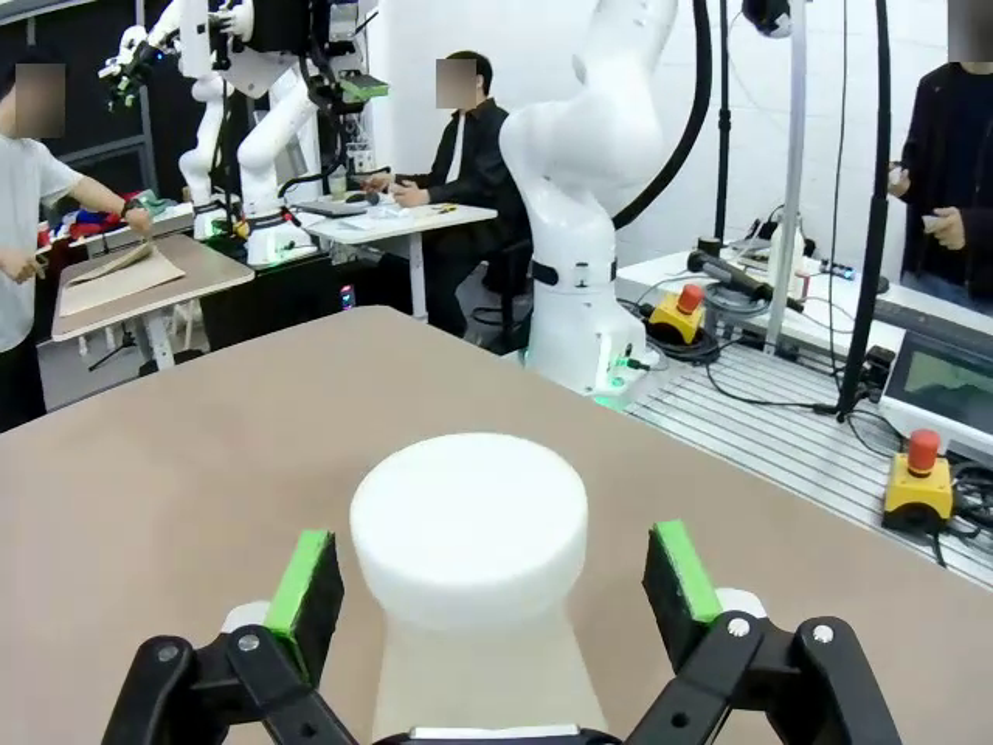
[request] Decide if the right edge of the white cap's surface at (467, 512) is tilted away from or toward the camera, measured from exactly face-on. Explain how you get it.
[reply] Normal (right, down, forward): x=-0.08, y=-0.86, z=-0.50
Result: Toward
